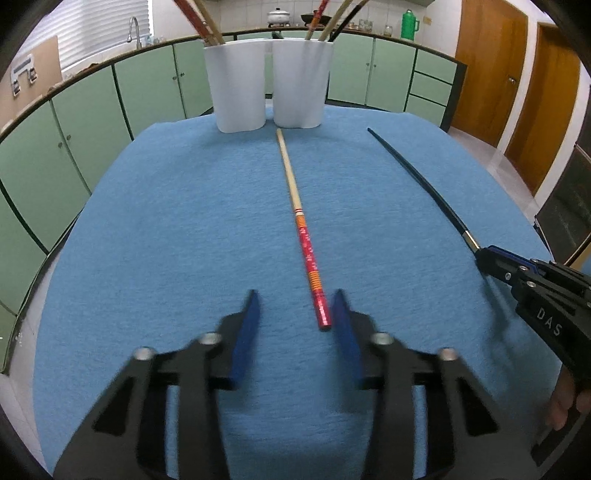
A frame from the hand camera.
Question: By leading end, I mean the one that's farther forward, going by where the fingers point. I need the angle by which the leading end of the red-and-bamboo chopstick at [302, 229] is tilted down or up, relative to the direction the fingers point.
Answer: up by 36°

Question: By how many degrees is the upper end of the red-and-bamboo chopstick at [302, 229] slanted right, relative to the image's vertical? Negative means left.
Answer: -13

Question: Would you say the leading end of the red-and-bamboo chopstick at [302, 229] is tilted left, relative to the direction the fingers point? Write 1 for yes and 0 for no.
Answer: 1

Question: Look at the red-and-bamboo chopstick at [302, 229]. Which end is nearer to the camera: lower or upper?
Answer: the lower end

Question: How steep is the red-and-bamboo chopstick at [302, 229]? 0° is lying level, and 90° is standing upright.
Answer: 1°

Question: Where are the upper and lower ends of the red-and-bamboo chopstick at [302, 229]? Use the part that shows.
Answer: [278, 128] and [325, 330]

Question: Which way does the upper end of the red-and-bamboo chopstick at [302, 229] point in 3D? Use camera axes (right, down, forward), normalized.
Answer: [-0.16, -0.77, 0.62]

